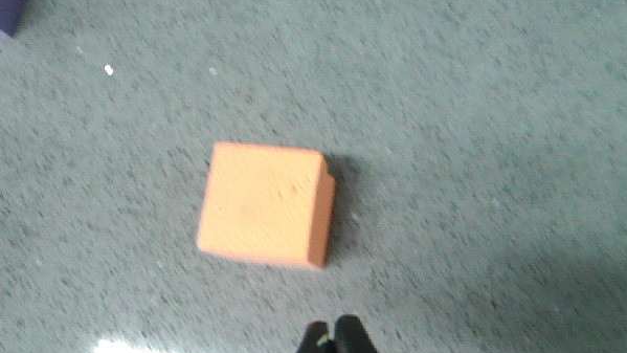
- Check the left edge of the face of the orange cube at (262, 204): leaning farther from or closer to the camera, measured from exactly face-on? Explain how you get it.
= Normal (right, down, forward): [-0.14, -0.25, -0.96]
Result: Farther from the camera.
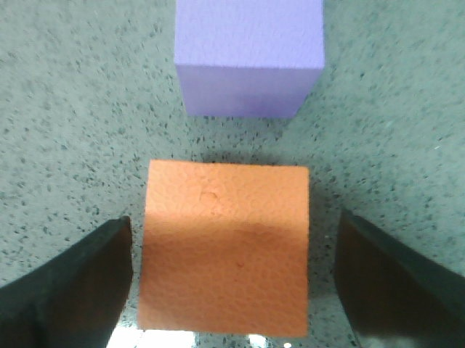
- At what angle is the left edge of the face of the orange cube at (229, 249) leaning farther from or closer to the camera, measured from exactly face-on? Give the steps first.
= Normal (right, down, forward): [0.03, -0.19, -0.98]
Result: 1 degree closer to the camera.
